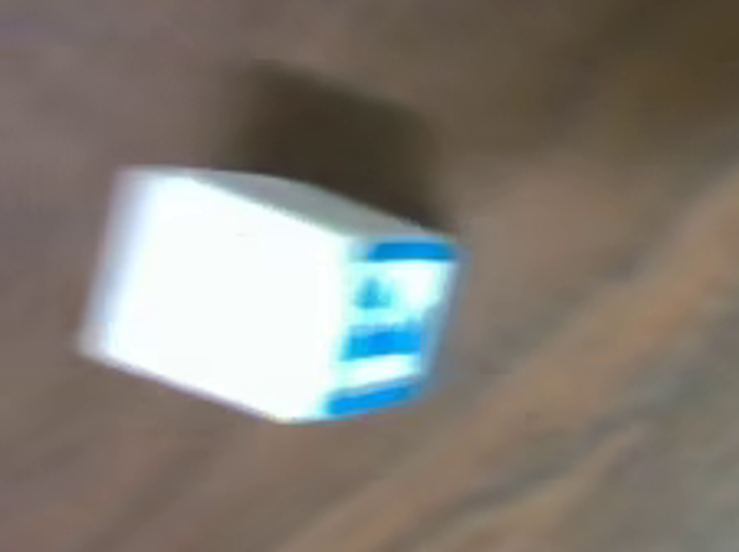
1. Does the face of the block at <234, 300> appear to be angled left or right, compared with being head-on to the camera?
Left.
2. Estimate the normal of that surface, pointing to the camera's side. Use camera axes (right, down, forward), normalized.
(-0.51, 0.07, -0.86)
